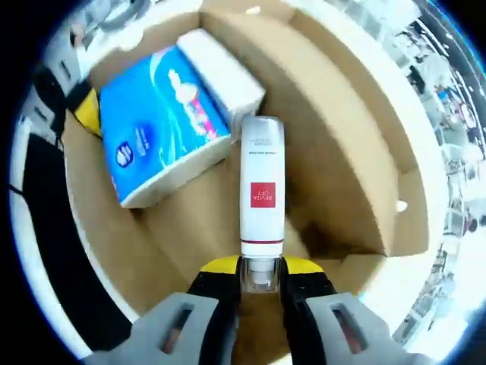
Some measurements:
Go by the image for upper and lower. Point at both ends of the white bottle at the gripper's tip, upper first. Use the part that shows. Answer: [261, 116] and [261, 292]
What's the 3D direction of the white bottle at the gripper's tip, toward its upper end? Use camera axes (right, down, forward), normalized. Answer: [0.00, -1.00, -0.01]
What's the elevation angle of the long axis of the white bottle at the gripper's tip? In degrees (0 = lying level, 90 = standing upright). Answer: 9 degrees
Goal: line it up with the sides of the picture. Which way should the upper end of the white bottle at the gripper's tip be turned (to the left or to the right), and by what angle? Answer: 0 degrees
